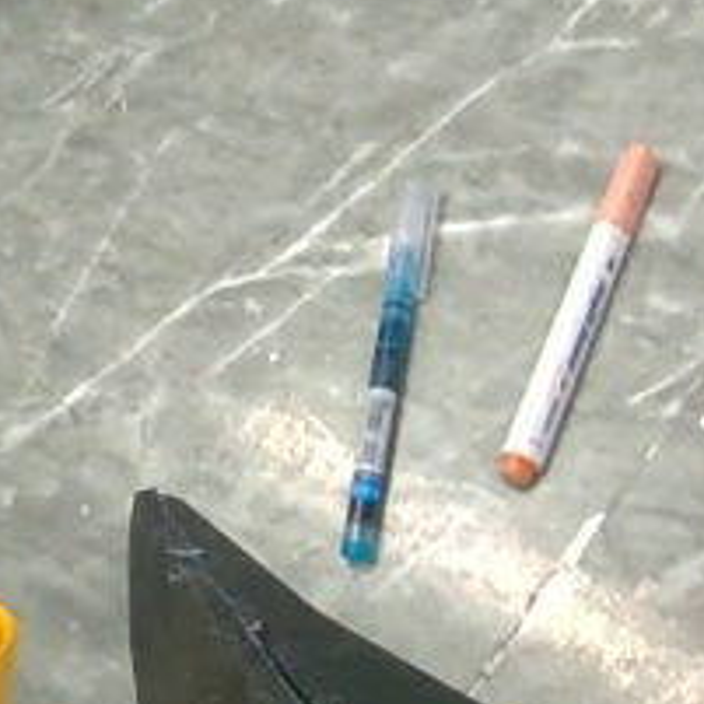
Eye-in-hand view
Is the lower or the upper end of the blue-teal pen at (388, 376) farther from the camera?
The upper end
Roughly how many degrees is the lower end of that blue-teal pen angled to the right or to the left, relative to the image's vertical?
10° to the left
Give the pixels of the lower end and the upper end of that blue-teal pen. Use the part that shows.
(355, 565) and (420, 186)
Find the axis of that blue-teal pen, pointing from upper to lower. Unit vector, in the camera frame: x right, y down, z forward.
[-0.16, 0.91, -0.39]
